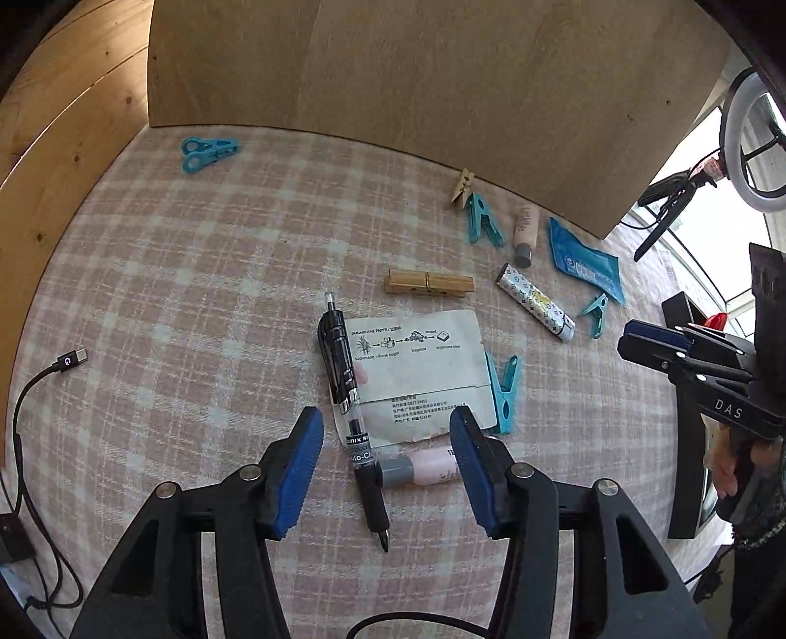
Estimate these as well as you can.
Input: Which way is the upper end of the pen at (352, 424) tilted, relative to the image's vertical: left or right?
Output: left
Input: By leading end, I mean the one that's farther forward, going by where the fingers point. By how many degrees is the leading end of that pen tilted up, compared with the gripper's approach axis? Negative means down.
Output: 62
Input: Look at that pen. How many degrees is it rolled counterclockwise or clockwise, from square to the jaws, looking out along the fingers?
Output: 16 degrees counterclockwise
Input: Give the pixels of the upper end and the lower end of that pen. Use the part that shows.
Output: (324, 292) and (389, 551)
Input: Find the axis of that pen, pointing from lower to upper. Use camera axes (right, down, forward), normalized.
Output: x=-0.24, y=-0.94, z=0.25
